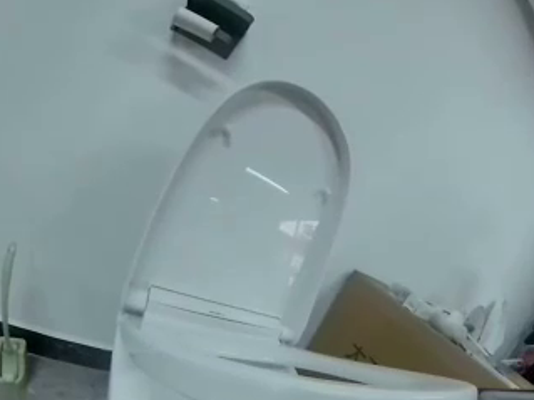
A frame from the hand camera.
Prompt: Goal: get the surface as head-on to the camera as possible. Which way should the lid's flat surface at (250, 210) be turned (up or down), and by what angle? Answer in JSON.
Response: {"turn": "up", "degrees": 2}

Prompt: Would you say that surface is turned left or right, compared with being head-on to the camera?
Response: right

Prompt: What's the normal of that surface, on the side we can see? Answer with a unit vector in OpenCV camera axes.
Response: (0.39, 0.00, -0.92)

